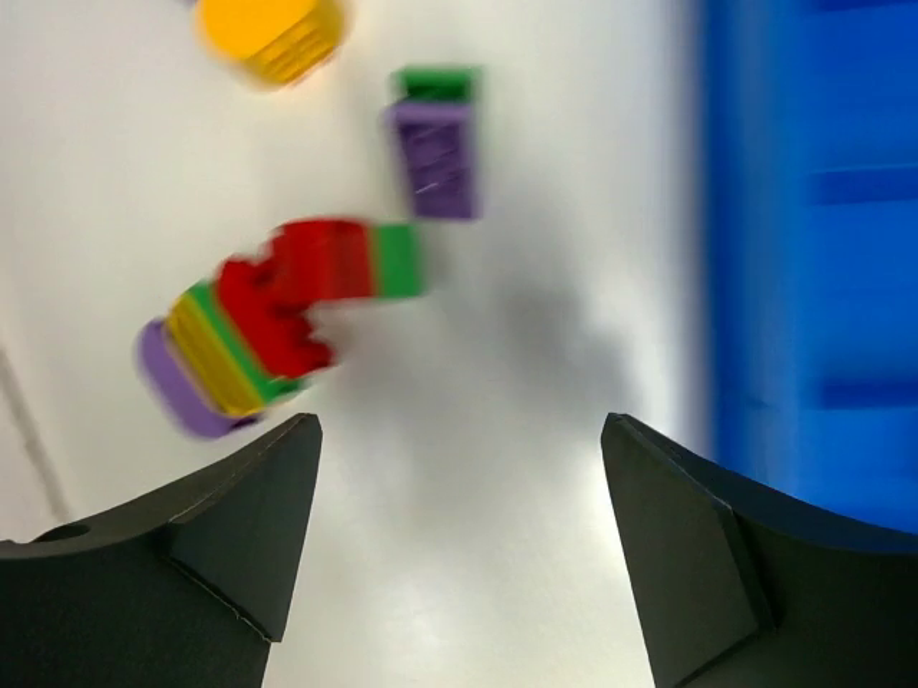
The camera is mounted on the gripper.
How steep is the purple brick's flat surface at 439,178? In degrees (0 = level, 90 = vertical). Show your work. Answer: Normal (right, down, forward): x=-0.09, y=0.87, z=-0.48
Up: x=-0.14, y=0.02, z=-0.99
Result: 60 deg
